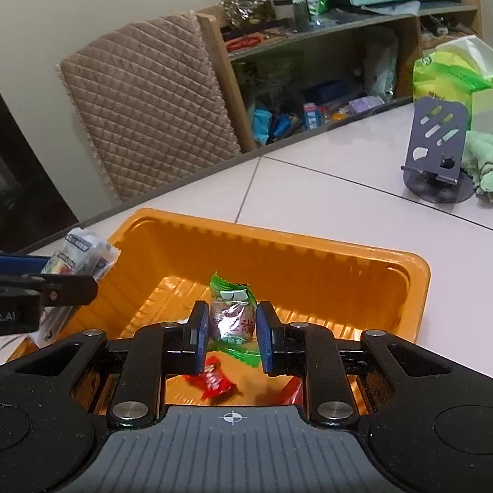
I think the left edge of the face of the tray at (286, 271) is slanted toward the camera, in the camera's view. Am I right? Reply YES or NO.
NO

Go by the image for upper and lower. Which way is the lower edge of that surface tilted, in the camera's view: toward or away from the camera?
Away

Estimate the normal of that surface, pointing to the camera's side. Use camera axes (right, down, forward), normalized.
(-0.52, 0.52, -0.67)

